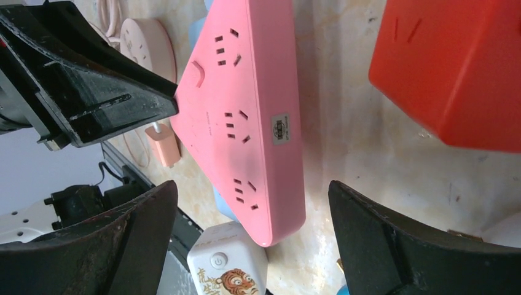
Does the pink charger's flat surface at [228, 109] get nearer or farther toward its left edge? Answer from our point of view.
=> farther
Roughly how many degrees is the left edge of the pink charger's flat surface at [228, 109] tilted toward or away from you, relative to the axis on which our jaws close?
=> 49° away from me
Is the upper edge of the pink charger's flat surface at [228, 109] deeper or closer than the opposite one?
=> closer
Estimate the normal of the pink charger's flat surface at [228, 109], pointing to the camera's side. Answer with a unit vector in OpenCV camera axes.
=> (-0.75, 0.25, -0.62)
